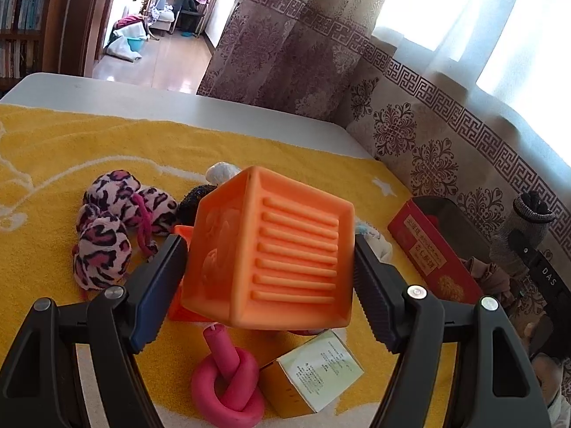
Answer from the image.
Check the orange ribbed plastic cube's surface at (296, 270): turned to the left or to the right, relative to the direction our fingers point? right
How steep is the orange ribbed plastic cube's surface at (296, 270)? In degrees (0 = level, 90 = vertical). 35 deg
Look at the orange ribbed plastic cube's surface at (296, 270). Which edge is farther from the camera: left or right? right
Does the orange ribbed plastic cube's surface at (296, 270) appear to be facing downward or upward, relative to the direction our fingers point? up
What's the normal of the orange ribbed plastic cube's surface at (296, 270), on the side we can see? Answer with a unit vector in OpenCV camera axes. (0.53, -0.16, -0.83)
